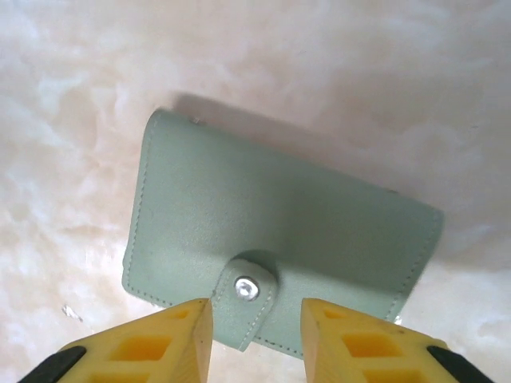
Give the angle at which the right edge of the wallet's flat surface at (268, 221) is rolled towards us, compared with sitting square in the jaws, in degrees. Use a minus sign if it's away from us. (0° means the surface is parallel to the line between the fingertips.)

11

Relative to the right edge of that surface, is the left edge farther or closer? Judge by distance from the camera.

Farther.

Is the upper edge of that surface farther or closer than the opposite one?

Closer.

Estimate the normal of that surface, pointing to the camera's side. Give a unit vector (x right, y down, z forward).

(-0.20, 0.22, -0.96)

